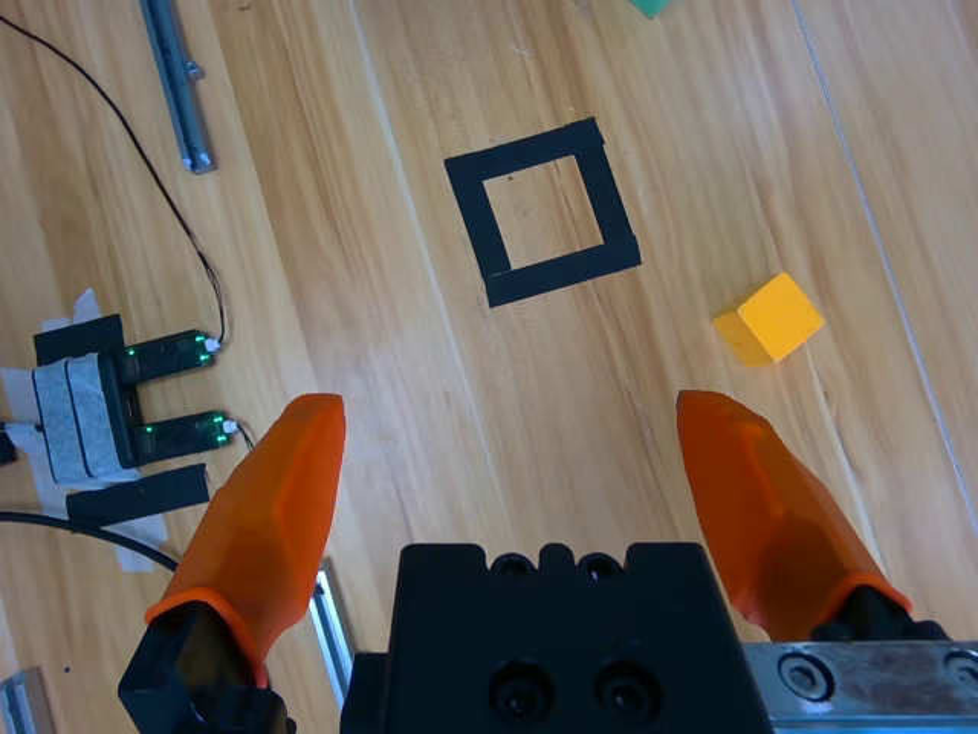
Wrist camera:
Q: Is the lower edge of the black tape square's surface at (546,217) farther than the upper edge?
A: nope
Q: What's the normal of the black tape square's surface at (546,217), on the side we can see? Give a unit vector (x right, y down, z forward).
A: [0.01, -0.08, -1.00]
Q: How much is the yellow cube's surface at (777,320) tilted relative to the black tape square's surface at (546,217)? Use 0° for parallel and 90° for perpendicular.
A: 3 degrees
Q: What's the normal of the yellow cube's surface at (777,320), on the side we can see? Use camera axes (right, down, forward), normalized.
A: [-0.03, -0.11, -0.99]
